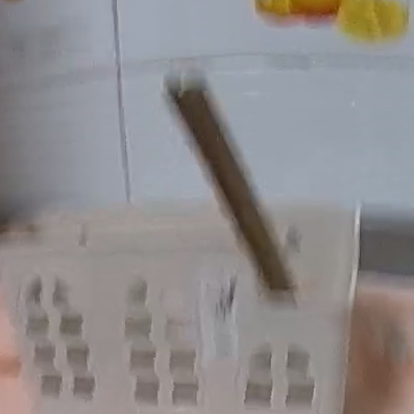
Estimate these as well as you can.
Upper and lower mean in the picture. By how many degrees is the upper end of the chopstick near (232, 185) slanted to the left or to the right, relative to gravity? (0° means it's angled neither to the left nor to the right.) Left by 20 deg.
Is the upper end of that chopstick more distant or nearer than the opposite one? Nearer.
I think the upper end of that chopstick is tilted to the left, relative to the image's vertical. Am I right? Yes.
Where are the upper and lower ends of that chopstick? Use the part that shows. (177, 75) and (285, 297)
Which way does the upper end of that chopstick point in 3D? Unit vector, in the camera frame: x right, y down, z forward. [-0.37, -0.71, -0.59]
